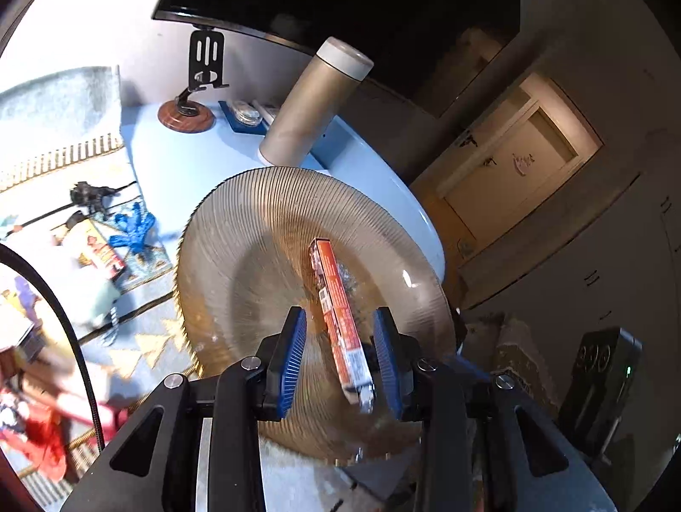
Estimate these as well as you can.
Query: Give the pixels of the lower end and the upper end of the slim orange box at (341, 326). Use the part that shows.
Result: (365, 413) and (318, 237)
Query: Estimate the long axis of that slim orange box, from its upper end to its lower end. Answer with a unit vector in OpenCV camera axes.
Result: x=0.24, y=0.85, z=-0.47
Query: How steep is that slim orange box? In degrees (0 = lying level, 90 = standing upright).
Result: 1 degree
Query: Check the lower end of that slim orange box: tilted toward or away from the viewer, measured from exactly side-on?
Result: toward
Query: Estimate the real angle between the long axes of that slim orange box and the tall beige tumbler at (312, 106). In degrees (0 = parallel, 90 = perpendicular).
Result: 90 degrees
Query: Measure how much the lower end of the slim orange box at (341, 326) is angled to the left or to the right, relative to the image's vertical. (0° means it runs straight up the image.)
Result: 15 degrees right
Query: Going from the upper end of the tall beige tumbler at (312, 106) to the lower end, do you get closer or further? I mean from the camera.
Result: further
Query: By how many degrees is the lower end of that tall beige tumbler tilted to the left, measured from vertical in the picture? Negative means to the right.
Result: 35
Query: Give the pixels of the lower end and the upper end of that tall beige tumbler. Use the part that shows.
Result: (271, 168) and (356, 49)
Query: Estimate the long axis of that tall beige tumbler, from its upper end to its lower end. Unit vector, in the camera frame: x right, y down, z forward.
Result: x=-0.58, y=0.52, z=0.63
